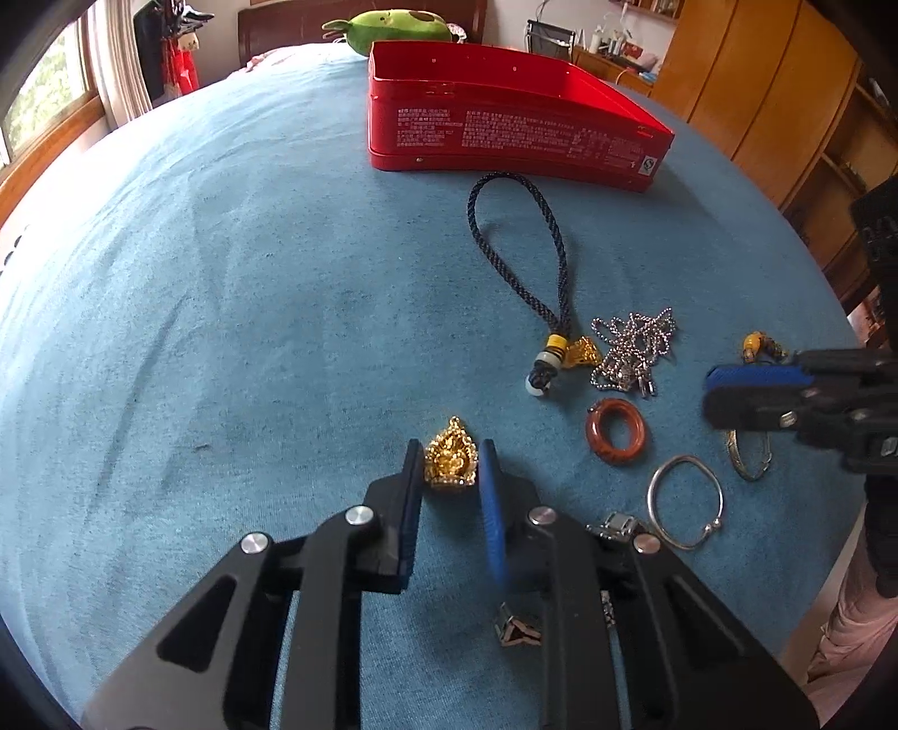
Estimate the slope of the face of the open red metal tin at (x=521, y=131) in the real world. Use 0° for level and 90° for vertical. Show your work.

Normal (right, down, forward): [0.18, 0.86, -0.48]
Up: [0.12, -0.47, -0.88]
Result: 87 deg

